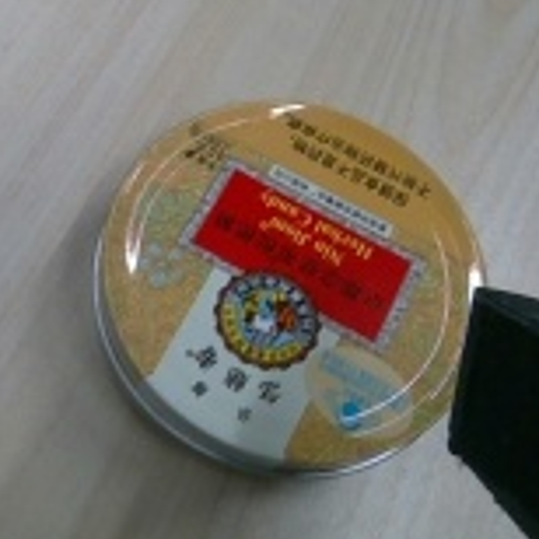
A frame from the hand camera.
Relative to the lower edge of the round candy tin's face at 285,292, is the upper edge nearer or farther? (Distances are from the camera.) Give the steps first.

Normal (right, down, forward): x=0.26, y=-0.38, z=-0.89
Result: farther

